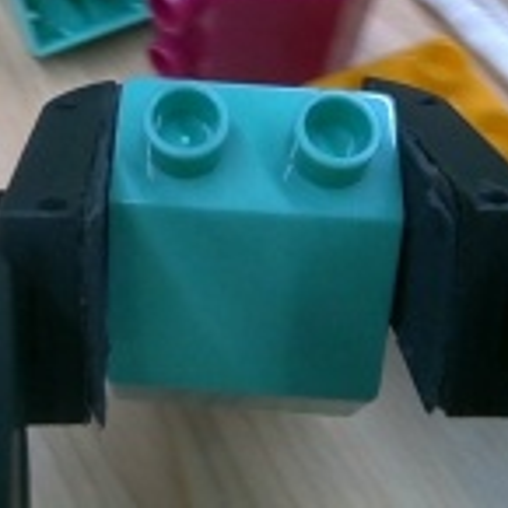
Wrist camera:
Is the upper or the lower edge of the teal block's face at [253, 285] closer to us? the upper edge
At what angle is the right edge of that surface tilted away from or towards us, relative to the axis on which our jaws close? towards us by 4°
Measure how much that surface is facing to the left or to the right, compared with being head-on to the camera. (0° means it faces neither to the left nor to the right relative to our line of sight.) to the right by 2°
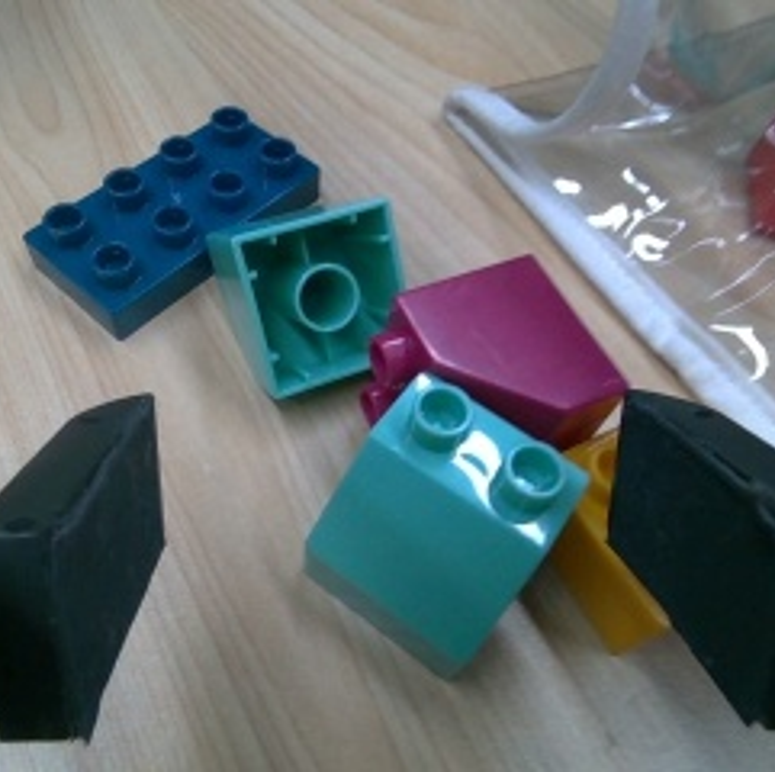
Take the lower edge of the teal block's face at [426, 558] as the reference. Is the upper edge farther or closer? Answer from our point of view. closer
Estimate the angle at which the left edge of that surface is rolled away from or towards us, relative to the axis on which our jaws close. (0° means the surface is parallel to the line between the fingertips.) away from us by 22°
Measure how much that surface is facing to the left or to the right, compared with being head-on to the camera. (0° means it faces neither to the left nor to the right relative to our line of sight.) to the left by 16°
